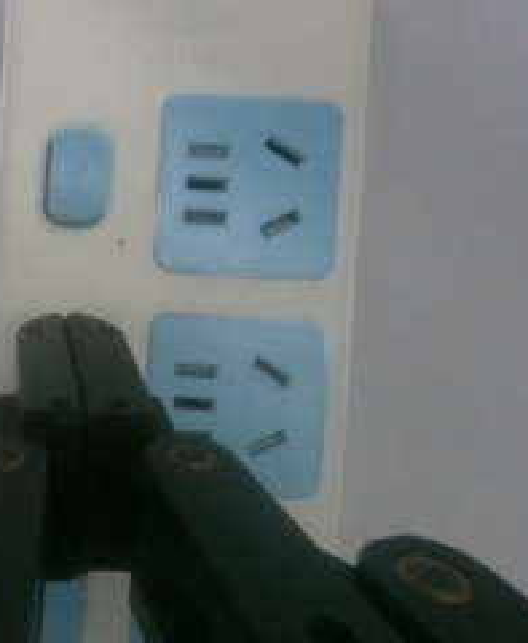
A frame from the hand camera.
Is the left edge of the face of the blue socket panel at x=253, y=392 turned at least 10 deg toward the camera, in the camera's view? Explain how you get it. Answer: Normal (right, down, forward): [0.35, 0.02, -0.93]
Result: Yes.
